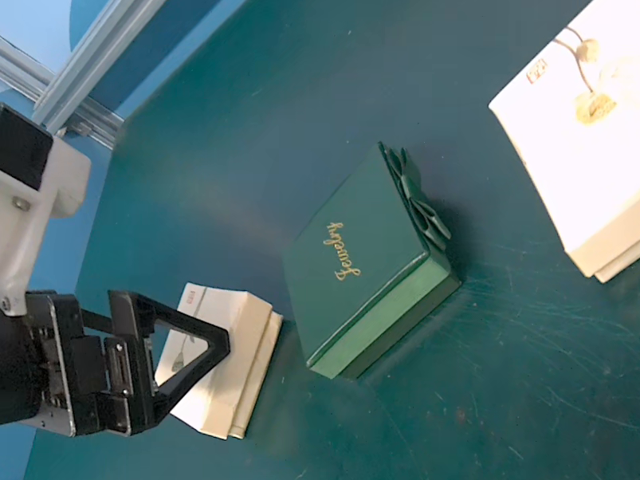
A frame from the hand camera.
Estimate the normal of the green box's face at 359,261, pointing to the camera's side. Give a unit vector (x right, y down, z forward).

[-0.71, -0.47, -0.53]

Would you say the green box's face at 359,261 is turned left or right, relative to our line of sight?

Left.

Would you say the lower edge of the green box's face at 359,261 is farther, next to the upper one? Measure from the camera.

Nope.

